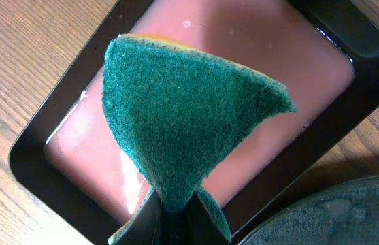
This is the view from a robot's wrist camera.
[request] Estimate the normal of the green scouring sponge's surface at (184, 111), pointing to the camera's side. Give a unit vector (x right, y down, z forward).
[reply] (0.01, 0.11, -0.99)
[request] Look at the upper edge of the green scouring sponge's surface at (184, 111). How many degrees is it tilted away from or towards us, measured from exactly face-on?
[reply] Towards by 4°.
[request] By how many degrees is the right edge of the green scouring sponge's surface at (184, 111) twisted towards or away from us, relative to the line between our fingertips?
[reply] Towards by 3°.
